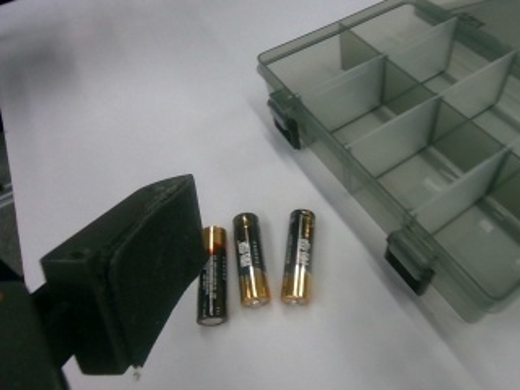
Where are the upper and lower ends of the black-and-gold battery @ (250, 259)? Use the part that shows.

(244, 213) and (255, 307)

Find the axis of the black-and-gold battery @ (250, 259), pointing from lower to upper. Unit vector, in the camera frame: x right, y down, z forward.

x=-0.12, y=-0.81, z=0.57

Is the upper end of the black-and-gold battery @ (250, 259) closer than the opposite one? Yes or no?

No.

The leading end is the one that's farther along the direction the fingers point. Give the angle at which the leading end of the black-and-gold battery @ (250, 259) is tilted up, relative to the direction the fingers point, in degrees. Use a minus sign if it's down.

39

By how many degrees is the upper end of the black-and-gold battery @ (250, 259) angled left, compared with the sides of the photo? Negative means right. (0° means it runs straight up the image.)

7

